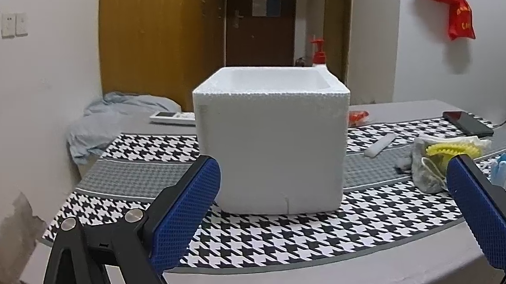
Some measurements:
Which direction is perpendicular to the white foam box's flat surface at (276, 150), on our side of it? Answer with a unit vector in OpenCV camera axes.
[-0.09, 0.41, -0.91]
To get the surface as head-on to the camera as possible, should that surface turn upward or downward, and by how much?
Turn it up by 26 degrees.
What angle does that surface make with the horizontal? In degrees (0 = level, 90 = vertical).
90 degrees.
